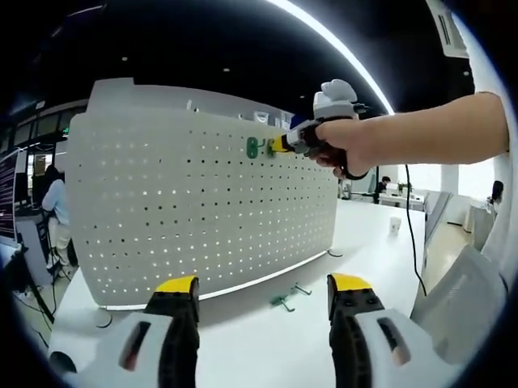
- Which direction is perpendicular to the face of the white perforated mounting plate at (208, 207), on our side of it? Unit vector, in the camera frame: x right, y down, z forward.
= x=0.56, y=0.11, z=-0.82
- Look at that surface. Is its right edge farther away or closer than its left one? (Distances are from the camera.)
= Farther away
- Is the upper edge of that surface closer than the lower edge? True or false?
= True
